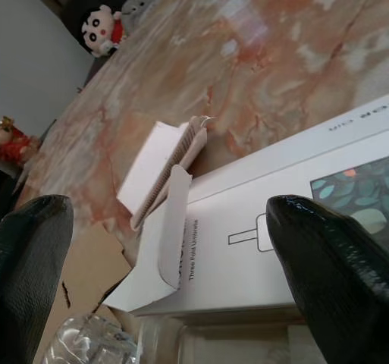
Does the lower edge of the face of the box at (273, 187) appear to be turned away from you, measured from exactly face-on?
Nope.

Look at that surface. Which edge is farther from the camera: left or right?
Left.

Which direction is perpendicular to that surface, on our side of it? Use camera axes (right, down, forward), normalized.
x=-0.59, y=-0.61, z=-0.52

